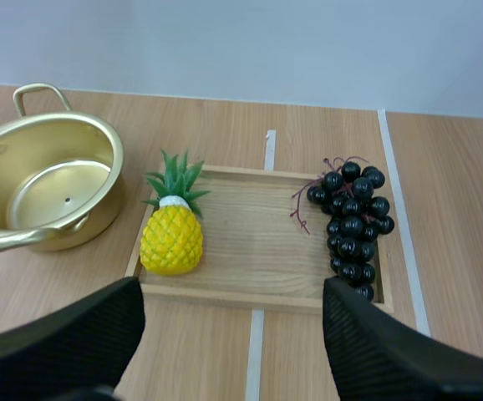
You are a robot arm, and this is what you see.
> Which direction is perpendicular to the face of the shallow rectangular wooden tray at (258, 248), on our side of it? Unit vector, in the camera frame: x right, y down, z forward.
[-0.04, -0.54, -0.84]
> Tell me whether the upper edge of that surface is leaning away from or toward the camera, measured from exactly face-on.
away from the camera
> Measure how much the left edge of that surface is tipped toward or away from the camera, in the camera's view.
0 deg
